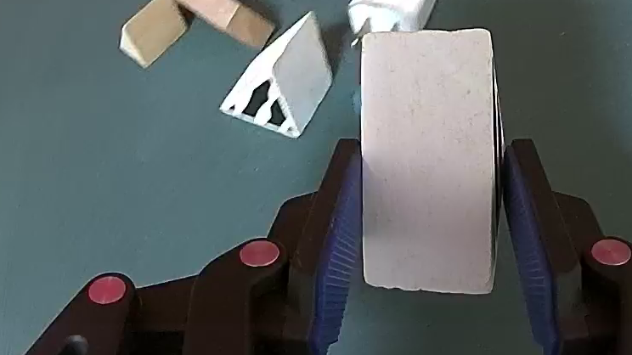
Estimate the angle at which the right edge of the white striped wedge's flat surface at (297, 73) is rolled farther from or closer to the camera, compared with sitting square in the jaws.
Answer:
farther by 69°
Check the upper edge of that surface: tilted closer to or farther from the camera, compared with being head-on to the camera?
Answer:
closer
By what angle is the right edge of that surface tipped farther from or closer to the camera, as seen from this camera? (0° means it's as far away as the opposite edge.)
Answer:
farther by 58°
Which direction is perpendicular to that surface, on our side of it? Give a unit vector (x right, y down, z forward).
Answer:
[0.85, 0.30, -0.43]
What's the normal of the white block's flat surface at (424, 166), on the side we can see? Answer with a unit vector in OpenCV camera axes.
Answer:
[-0.39, 0.14, -0.91]
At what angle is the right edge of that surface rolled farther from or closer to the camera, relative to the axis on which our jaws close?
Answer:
closer by 10°
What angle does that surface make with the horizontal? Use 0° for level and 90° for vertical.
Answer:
37°
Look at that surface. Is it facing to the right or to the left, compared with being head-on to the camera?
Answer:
left
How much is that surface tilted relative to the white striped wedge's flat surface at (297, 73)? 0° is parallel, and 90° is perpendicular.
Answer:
84°
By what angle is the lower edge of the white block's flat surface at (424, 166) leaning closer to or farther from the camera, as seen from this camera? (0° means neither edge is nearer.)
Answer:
farther by 7°
